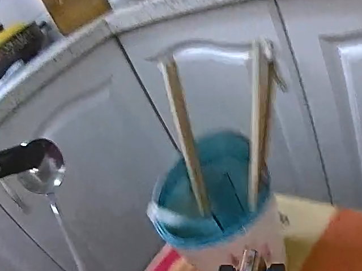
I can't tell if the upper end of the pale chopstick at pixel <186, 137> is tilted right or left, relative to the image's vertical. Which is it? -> left
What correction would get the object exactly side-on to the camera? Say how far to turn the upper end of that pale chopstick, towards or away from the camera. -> turn it away from the camera by 7 degrees
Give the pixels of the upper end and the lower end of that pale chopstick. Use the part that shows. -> <167, 58> and <206, 216>
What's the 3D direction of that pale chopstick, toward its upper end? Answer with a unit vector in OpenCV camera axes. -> (-0.24, -0.97, -0.10)
